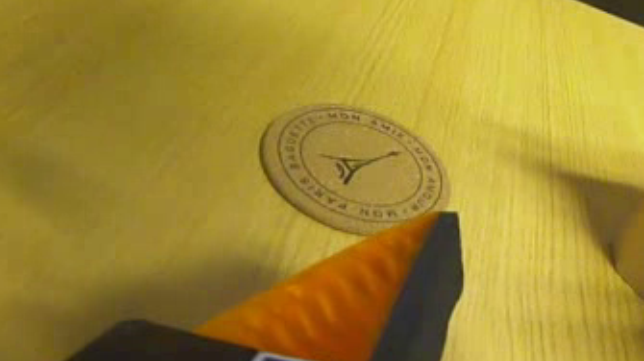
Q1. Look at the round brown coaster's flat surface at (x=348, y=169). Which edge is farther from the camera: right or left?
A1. The right edge

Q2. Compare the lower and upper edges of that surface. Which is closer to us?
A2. The lower edge

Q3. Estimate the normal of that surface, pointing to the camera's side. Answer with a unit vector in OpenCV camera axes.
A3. [0.28, -0.65, -0.70]

